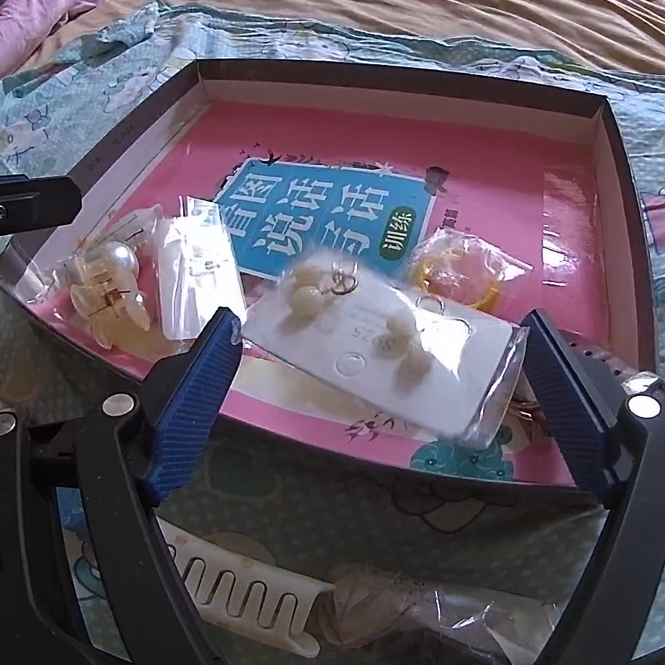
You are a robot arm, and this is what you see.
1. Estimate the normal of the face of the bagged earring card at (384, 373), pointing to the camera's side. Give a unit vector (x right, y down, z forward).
x=-0.23, y=-0.54, z=-0.81
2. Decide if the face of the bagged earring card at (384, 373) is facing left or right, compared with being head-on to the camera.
left
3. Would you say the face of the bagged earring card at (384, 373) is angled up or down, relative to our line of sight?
up
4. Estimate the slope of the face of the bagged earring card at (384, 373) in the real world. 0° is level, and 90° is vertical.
6°
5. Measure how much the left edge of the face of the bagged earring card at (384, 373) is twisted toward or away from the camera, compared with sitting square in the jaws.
away by 9°
